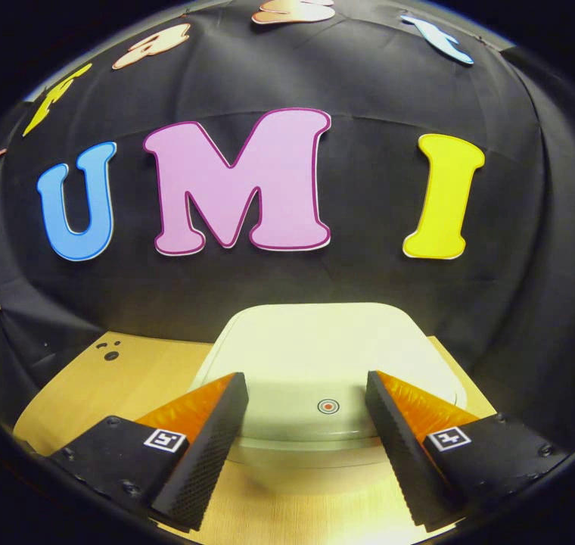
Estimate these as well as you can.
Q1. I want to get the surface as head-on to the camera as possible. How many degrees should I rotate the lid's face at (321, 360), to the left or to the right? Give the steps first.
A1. Normal (right, down, forward): (-0.06, -0.96, -0.28)
Result: 0 degrees

